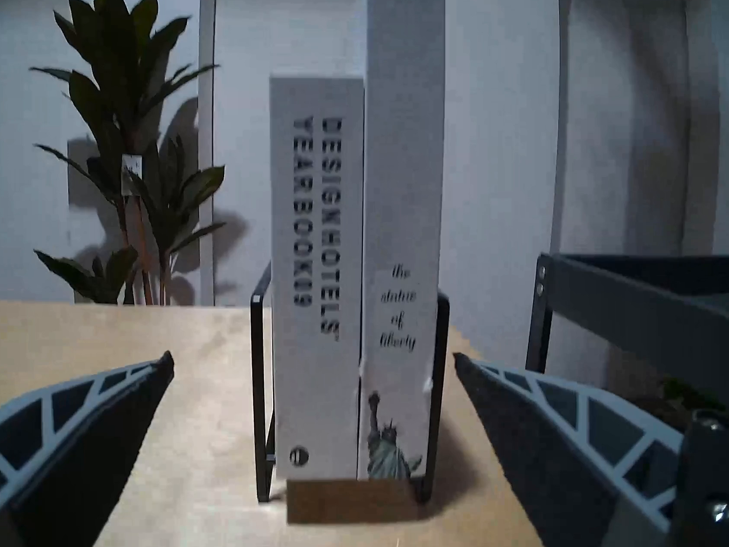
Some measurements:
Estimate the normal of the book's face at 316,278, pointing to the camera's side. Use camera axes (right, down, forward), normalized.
x=0.16, y=0.21, z=-0.96

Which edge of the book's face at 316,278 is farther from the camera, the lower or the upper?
The lower edge.

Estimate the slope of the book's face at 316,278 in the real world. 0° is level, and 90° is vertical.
90 degrees.

